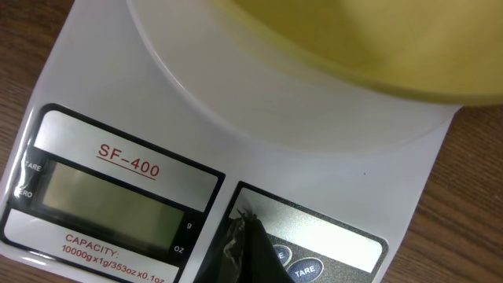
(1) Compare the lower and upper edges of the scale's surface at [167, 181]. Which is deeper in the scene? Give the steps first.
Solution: Normal (right, down, forward): [0.07, 0.12, -0.99]
Result: the lower edge
